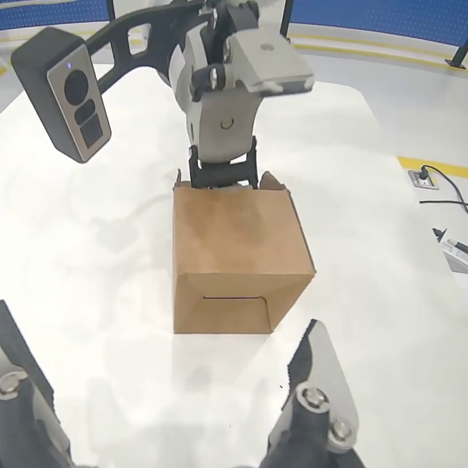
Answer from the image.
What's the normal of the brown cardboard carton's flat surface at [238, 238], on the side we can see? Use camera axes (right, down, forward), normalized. x=0.18, y=-0.69, z=-0.70
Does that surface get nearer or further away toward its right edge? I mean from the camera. Further away
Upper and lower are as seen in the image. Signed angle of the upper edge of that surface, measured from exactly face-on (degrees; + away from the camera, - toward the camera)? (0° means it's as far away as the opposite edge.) 44
